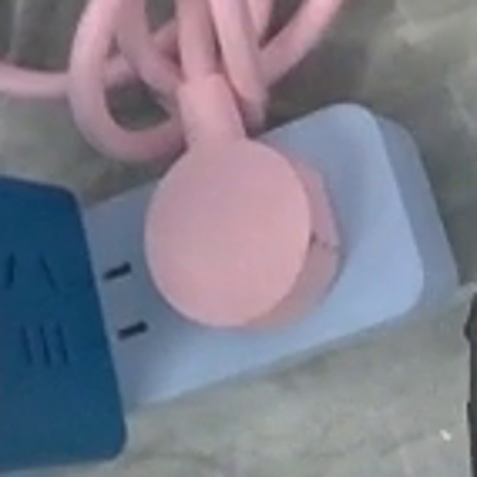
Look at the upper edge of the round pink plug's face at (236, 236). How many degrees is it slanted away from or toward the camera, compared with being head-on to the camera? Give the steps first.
Normal (right, down, forward): x=-0.45, y=-0.07, z=-0.89
Result: Away from the camera by 5°.
